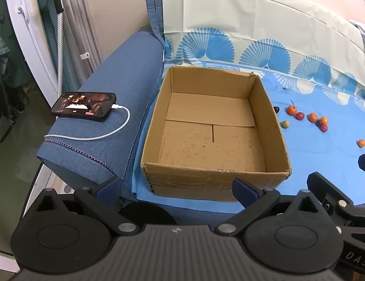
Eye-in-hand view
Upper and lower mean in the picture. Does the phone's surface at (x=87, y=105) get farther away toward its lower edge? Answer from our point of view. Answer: No
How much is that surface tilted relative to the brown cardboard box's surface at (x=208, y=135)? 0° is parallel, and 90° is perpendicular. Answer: 5°
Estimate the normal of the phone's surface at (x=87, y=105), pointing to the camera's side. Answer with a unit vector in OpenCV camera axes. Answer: x=0.08, y=-0.58, z=-0.81
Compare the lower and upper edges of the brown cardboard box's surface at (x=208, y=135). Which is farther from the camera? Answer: Upper
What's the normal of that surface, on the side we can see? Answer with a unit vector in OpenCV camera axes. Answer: x=0.00, y=-0.60, z=-0.80
